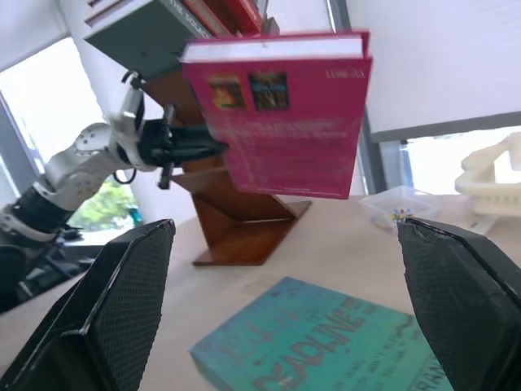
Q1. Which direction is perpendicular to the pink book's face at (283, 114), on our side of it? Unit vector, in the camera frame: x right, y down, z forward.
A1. [-0.22, 0.83, -0.51]

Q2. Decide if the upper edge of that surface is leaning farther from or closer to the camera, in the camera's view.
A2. Closer to the camera

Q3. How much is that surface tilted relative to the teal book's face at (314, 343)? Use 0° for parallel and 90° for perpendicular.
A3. 56 degrees

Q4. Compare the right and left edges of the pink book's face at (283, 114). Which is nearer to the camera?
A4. The right edge

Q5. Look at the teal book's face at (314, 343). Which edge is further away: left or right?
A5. The left edge

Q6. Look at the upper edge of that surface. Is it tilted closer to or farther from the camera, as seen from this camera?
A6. Farther from the camera

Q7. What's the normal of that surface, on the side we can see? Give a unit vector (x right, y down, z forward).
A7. [-0.23, -0.93, -0.30]

